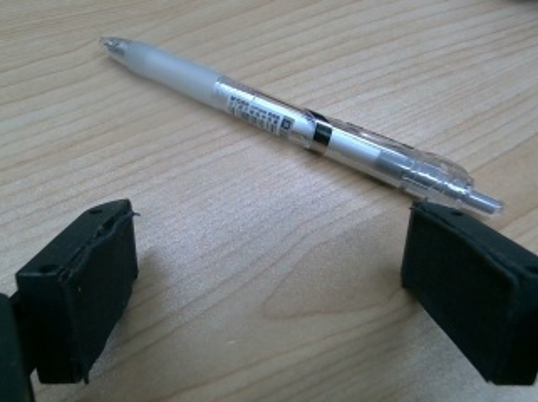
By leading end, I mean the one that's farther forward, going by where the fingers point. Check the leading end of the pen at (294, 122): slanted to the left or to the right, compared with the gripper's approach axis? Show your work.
Ends: left (100, 43); right (501, 208)
Axis, right to left (right, down, forward): [-0.89, -0.43, 0.16]
Fingers: [-0.09, -0.30, 0.95]
Result: To the left.
